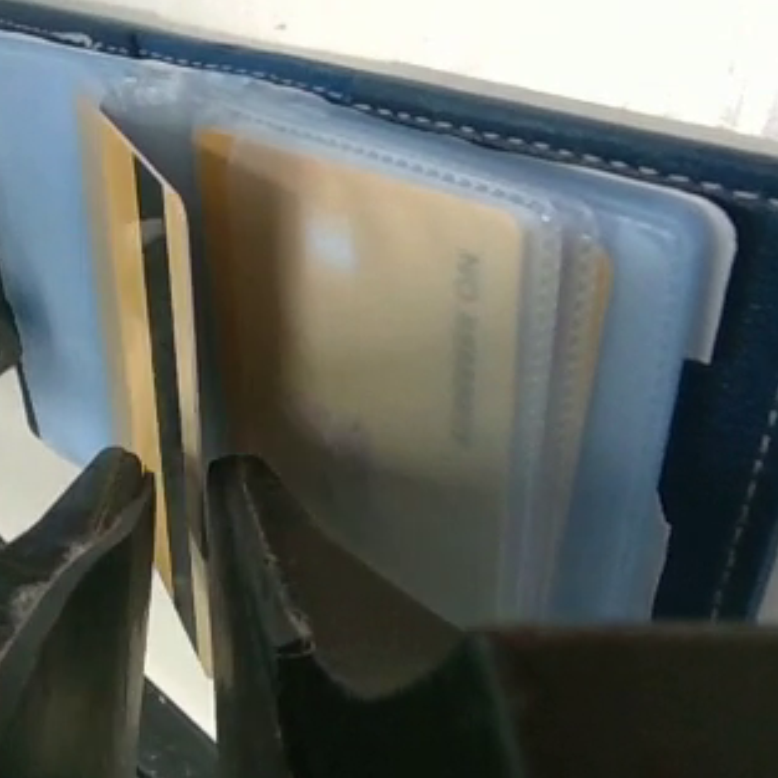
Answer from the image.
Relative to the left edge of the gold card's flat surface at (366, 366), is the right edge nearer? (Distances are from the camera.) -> yes
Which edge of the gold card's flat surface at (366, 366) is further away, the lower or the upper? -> the lower edge
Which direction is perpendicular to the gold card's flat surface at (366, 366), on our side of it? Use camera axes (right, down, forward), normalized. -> [-0.60, 0.43, -0.67]
